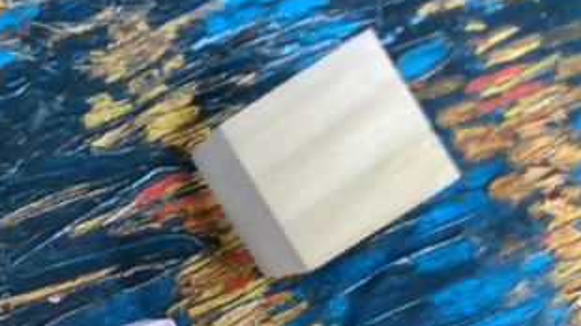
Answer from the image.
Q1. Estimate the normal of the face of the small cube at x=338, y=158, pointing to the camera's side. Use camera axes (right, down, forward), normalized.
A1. [0.26, -0.15, -0.95]

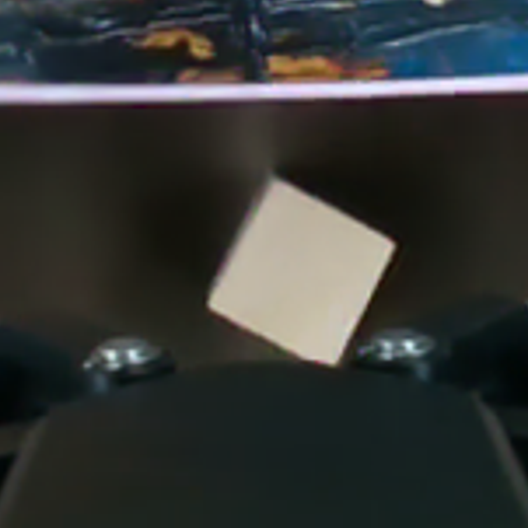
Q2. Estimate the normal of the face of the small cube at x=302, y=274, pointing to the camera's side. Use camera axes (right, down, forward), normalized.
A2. [0.02, 0.12, -0.99]

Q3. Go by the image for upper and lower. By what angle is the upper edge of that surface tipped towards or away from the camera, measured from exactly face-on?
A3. Towards the camera by 8 degrees.

